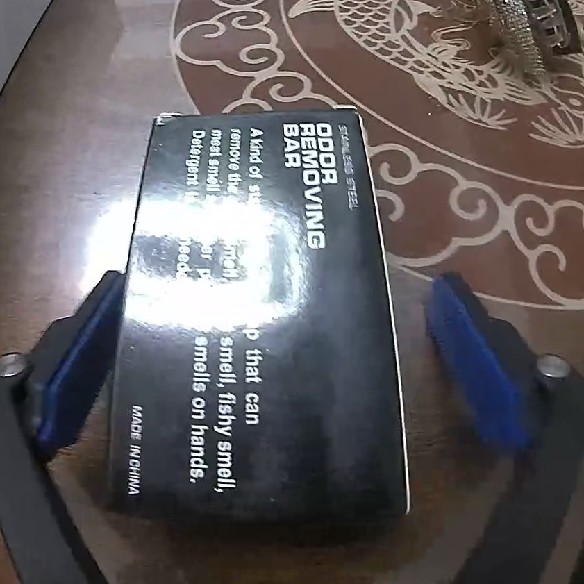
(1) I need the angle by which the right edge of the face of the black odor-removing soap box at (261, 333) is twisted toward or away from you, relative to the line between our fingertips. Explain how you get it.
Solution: Normal (right, down, forward): (0.02, -0.36, -0.93)
Line between the fingertips: (1.00, 0.00, 0.05)
Result: toward by 1 degree
